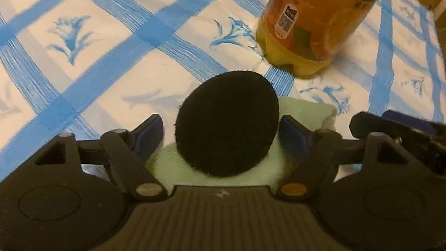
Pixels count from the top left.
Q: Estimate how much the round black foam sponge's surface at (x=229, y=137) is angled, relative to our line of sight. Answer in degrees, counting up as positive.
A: -4
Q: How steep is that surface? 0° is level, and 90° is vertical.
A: 27°
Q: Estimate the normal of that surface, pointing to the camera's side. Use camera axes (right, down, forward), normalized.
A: x=-0.01, y=0.02, z=-1.00
